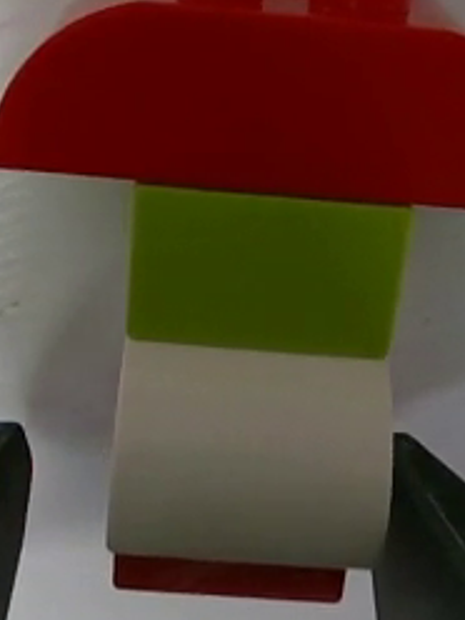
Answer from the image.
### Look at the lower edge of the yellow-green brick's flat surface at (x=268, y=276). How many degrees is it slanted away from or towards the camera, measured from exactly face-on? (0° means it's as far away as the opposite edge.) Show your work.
Normal (right, down, forward): [0.01, 0.41, -0.91]
Result: 22° away.

